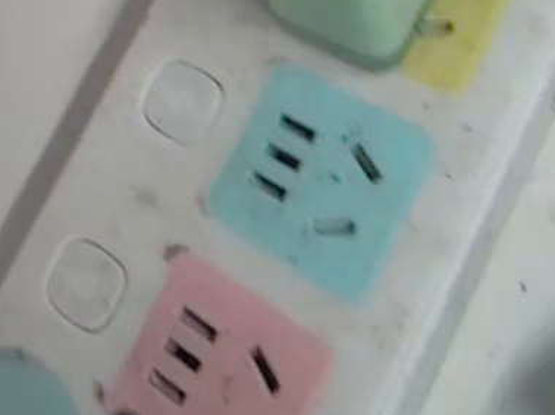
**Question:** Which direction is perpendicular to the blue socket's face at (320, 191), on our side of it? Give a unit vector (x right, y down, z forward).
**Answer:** x=-0.21, y=-0.19, z=-0.96

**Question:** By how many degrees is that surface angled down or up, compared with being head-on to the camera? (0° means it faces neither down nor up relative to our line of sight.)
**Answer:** Up by 12°

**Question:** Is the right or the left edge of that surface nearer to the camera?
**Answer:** The right edge

